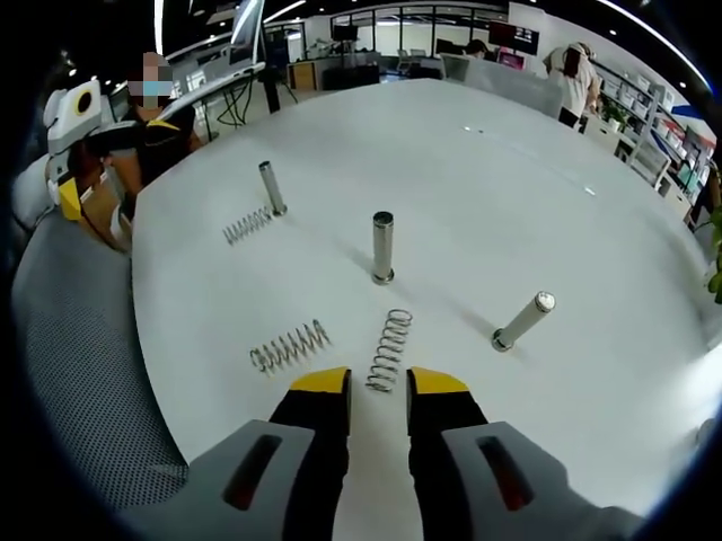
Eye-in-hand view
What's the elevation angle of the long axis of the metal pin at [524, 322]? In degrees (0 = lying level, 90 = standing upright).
88°
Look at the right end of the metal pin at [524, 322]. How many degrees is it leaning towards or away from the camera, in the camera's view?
towards the camera by 51°
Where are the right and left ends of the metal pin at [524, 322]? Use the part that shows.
[552, 294] and [493, 347]
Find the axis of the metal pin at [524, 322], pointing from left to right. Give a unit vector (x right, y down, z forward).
(-0.05, -0.60, -0.80)
